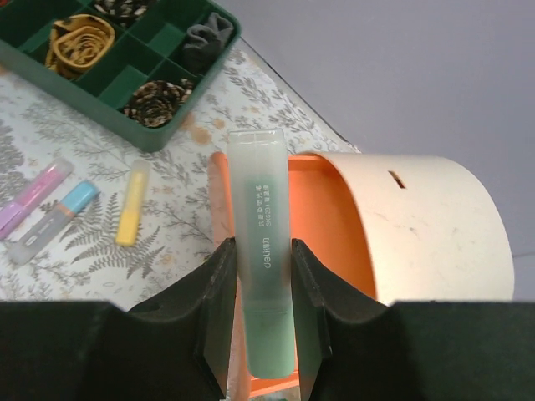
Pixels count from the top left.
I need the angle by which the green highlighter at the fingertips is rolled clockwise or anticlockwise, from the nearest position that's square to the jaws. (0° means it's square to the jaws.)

Anticlockwise by 5 deg.

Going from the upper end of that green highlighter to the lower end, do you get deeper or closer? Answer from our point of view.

Deeper.

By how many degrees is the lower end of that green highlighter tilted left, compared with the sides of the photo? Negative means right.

-4

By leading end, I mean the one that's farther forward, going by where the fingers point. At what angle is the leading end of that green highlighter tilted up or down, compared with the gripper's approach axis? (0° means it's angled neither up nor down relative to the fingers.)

Up by 50 deg.

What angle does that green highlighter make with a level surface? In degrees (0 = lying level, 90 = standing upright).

24 deg.

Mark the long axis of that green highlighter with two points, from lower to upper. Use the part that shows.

[273, 378] and [255, 130]

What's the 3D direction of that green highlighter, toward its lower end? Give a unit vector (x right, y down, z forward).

[0.07, 0.98, 0.17]

